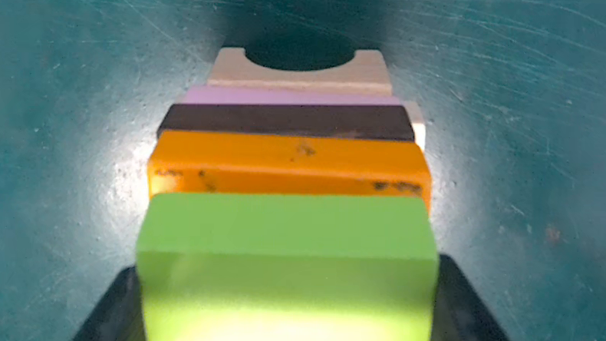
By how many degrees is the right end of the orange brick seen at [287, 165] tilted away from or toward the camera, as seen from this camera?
0°
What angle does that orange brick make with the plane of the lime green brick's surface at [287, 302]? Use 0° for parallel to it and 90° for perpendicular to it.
0°
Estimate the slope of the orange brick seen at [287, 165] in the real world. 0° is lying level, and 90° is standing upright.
2°
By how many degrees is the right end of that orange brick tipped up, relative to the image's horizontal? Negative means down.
-3
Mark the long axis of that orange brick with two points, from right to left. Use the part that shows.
[430, 172] and [148, 159]
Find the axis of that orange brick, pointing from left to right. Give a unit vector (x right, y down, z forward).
[1.00, 0.03, 0.03]
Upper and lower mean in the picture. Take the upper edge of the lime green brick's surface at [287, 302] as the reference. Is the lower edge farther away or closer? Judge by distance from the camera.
farther away
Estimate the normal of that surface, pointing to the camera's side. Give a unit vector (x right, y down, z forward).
[0.01, 0.50, -0.87]
